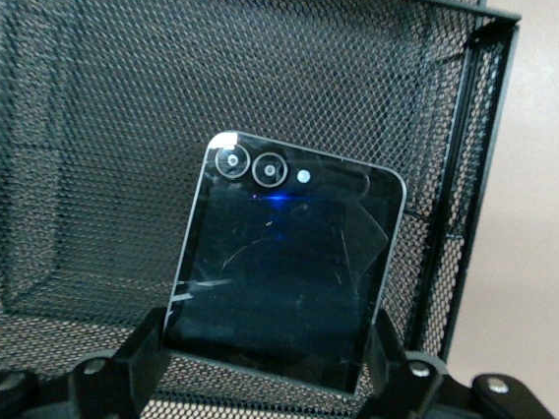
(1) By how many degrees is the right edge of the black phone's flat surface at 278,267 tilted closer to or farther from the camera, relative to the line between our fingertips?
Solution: farther by 1 degree
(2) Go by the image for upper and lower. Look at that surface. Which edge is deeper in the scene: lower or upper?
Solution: lower
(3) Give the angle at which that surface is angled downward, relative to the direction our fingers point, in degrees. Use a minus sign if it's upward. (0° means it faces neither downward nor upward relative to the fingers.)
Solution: -4
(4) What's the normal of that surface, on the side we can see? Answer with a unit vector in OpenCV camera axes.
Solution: [-0.02, 0.11, -0.99]
